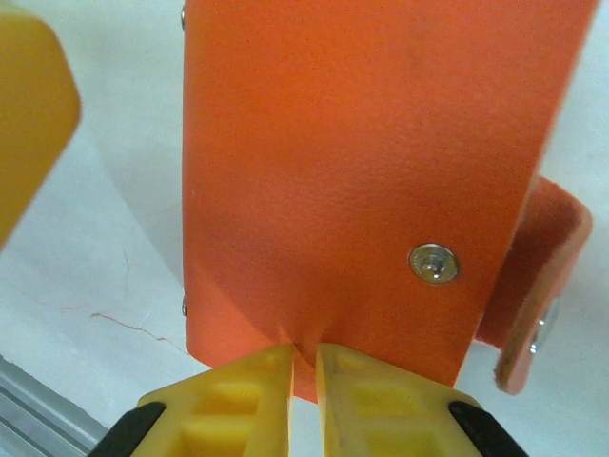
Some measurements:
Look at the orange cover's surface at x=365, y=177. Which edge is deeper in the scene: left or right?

Left

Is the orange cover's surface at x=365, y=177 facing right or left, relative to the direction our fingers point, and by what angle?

Left by 23 degrees

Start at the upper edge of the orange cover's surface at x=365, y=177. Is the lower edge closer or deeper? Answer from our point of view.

Deeper

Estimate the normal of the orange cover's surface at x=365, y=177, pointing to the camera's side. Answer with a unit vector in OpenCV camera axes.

[-0.40, 0.35, -0.85]

